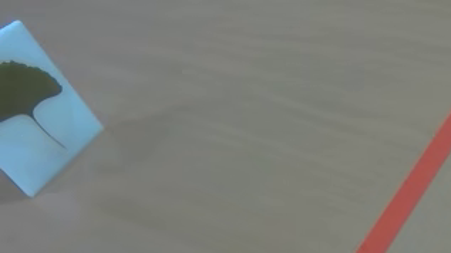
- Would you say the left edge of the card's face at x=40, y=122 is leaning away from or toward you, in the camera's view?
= toward
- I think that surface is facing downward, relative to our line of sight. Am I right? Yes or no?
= yes
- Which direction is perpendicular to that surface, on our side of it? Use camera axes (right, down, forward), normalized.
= x=0.74, y=0.17, z=-0.65
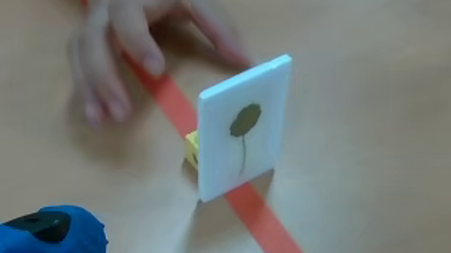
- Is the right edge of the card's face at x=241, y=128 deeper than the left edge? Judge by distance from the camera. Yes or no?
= yes
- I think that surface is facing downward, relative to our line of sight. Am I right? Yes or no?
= yes
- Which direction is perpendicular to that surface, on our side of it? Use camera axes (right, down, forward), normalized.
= x=0.59, y=0.58, z=-0.57
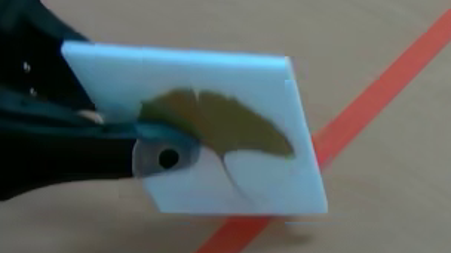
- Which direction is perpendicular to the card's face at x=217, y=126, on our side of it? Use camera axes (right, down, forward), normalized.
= x=-0.21, y=0.66, z=-0.72
